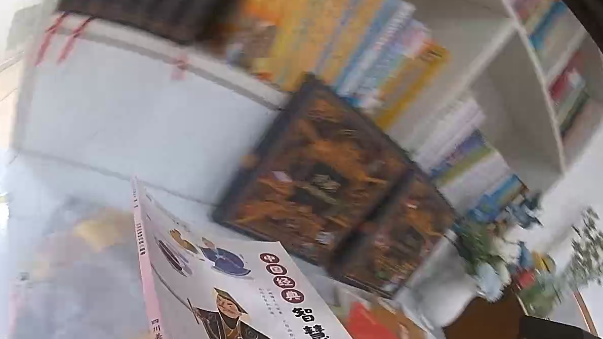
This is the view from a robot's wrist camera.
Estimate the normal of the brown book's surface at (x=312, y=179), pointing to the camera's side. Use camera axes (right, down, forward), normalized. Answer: [0.29, 0.47, -0.84]
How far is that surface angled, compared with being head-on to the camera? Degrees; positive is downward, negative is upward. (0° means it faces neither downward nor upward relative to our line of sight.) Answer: 31
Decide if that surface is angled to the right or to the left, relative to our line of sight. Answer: right
